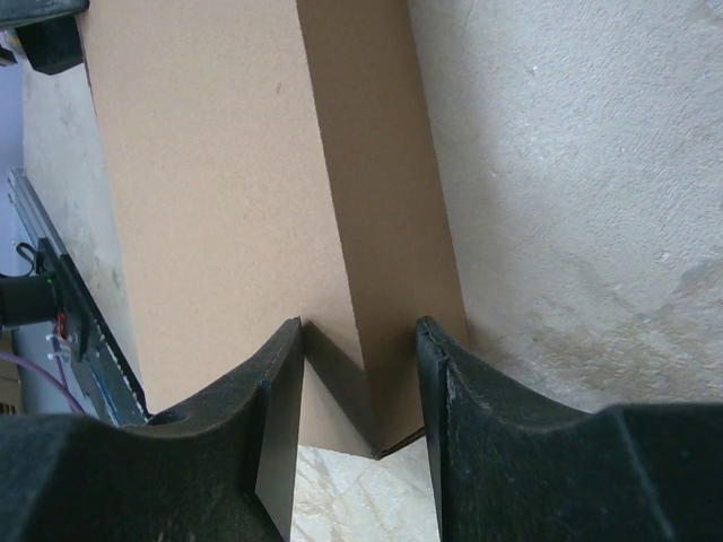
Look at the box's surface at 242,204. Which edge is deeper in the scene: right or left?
The left edge
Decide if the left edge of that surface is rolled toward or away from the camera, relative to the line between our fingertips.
Away from the camera
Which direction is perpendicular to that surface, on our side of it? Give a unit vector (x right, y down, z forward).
x=-0.68, y=0.13, z=-0.72
